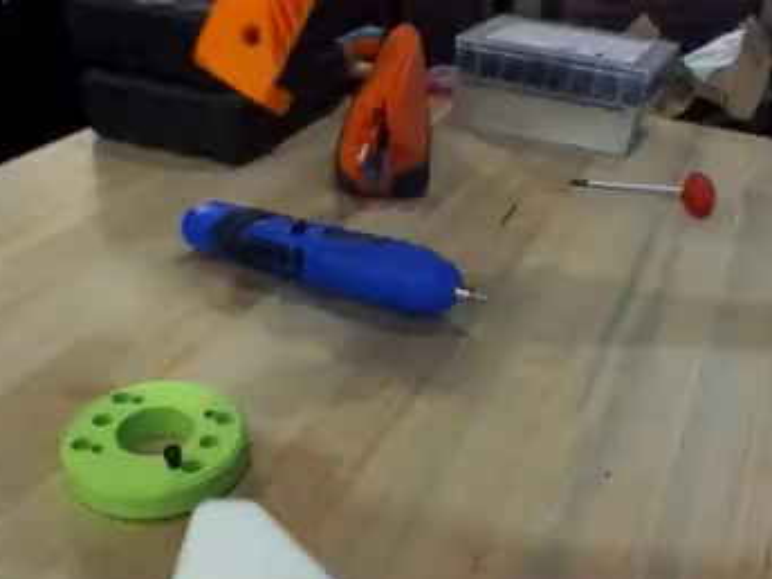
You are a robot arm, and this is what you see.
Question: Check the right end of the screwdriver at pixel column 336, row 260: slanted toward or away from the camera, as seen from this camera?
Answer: Toward

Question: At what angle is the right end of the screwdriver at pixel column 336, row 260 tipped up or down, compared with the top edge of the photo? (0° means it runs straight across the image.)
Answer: 14° down

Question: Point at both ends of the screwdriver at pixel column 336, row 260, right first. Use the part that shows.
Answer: column 484, row 296 and column 180, row 222

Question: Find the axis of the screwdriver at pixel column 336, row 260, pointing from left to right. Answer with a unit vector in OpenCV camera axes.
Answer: x=0.89, y=0.22, z=-0.39

